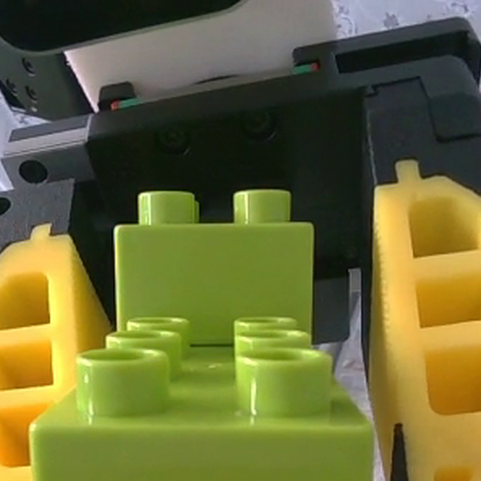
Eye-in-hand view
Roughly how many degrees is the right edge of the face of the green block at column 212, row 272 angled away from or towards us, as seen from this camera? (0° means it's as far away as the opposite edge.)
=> 0 deg.
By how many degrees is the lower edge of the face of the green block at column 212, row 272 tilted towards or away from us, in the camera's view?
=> Away by 2 deg.
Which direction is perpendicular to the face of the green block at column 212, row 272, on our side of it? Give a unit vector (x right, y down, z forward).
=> (0.05, -0.01, -1.00)
